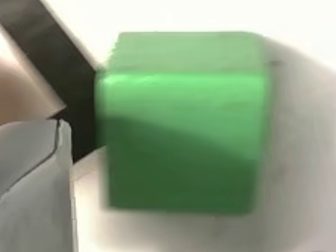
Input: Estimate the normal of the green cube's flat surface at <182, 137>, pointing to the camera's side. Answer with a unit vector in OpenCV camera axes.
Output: x=-0.07, y=0.41, z=-0.91
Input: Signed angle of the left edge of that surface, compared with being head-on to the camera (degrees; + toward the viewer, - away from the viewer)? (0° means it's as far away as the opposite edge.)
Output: -3
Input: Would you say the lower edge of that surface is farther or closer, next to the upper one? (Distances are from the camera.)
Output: Farther
